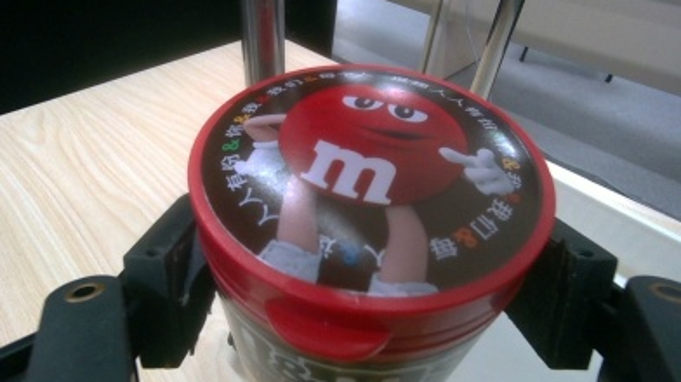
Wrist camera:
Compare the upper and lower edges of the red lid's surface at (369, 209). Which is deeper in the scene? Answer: Upper
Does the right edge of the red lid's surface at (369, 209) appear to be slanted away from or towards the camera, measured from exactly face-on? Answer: Away
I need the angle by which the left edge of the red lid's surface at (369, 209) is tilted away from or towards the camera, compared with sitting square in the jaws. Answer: Towards by 2°
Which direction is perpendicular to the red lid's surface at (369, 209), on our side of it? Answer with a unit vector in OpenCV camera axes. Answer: (0.10, -0.68, -0.73)
